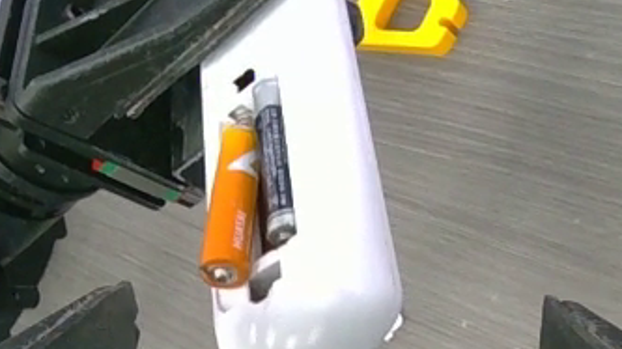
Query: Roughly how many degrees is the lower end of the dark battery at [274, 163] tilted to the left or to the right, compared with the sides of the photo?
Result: 6° right
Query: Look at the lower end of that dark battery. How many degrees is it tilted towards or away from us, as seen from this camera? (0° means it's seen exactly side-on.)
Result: 37° towards
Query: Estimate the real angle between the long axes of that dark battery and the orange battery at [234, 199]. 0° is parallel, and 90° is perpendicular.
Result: 8°
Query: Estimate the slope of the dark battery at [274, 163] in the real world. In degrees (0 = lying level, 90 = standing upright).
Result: 12°
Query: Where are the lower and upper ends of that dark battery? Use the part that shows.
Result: [283, 246] and [265, 78]
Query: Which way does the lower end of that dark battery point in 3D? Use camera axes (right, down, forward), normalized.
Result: (0.11, 0.81, -0.58)
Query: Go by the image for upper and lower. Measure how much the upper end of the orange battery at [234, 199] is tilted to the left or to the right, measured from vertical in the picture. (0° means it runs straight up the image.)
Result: 6° right
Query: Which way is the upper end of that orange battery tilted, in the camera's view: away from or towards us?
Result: away
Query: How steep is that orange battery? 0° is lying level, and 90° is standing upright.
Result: 19°
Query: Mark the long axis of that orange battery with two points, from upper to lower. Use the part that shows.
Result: [243, 109] and [224, 288]
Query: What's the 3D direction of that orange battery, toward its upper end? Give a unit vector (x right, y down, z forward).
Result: (0.03, -0.79, 0.61)
